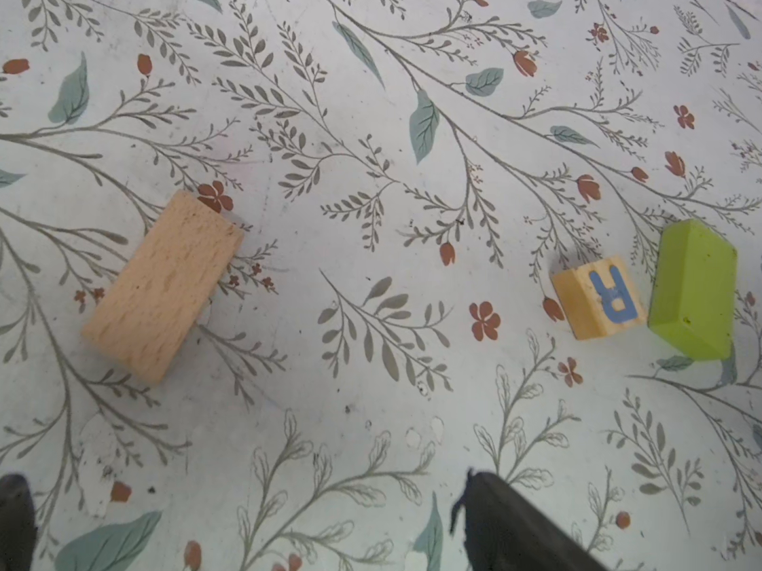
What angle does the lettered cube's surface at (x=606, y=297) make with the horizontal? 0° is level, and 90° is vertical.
1°
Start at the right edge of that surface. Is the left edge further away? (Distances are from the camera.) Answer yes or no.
no
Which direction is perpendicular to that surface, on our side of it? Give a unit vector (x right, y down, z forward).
[0.47, -0.24, -0.85]
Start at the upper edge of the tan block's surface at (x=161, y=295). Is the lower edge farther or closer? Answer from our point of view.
closer
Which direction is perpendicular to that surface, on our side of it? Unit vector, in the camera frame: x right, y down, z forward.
[0.48, -0.24, -0.84]
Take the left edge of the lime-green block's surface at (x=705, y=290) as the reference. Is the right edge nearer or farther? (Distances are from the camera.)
farther
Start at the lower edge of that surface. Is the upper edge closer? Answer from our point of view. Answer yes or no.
no
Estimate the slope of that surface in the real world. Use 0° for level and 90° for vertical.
2°
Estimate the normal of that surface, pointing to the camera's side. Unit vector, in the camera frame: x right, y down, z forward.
[0.46, -0.26, -0.85]
